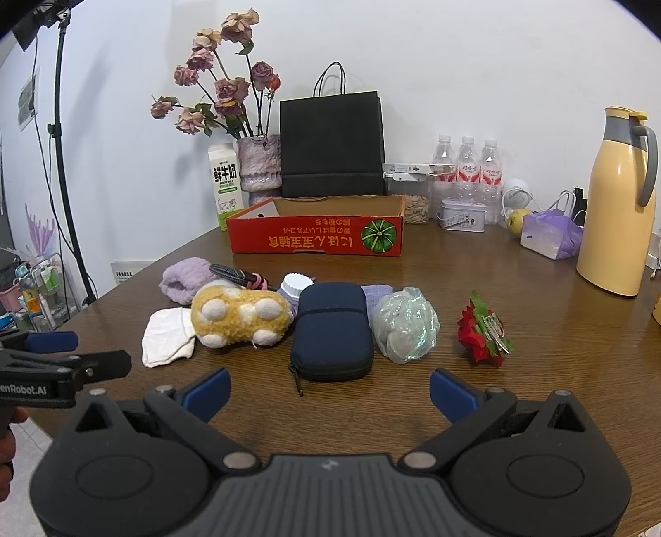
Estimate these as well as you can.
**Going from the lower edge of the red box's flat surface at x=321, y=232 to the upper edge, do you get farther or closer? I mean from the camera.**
closer

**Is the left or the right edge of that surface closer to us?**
right

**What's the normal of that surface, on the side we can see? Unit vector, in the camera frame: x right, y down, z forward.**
[-0.22, 0.41, -0.88]

